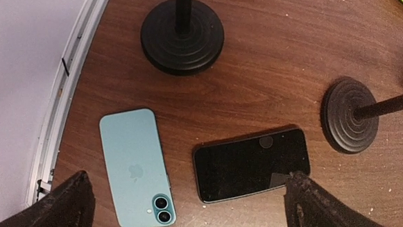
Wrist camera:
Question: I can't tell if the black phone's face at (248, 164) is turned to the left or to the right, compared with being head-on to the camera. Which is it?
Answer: right

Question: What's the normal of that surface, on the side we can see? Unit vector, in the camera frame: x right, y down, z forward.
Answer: (0.08, -0.13, -0.99)

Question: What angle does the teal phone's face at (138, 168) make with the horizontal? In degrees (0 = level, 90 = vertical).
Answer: 0°

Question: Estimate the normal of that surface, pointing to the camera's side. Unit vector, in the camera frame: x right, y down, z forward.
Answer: (0.08, -0.14, -0.99)

